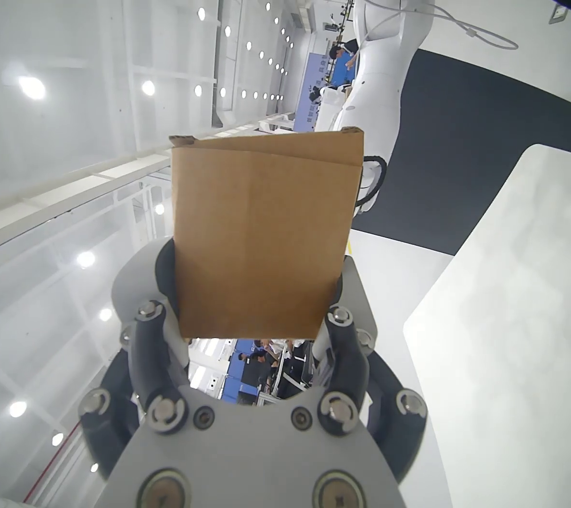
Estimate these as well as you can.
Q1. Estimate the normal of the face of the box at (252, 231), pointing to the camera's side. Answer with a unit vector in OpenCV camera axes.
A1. x=0.15, y=0.20, z=-0.97

